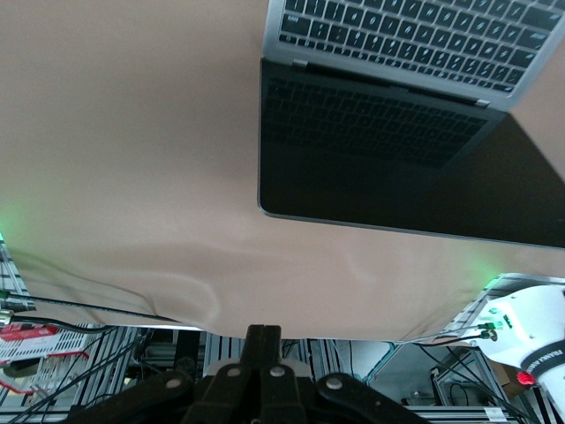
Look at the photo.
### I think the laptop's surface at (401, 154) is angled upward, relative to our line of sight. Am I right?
Yes

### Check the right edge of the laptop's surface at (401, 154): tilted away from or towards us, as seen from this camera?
Away

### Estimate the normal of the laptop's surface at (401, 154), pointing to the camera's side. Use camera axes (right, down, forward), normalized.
(0.22, -0.65, -0.73)

